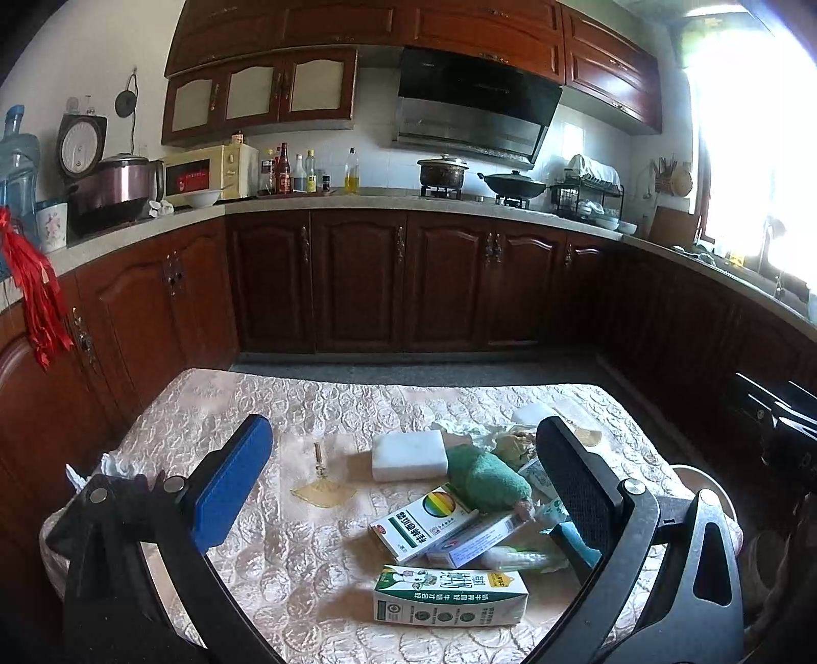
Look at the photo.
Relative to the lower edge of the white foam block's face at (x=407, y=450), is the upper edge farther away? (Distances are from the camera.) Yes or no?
yes
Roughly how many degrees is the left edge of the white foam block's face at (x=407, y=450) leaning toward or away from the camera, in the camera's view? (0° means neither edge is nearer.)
0°
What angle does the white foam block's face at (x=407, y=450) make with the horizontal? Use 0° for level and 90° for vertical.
5°
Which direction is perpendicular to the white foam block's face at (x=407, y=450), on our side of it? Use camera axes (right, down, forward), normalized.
(0.00, -0.89, -0.46)
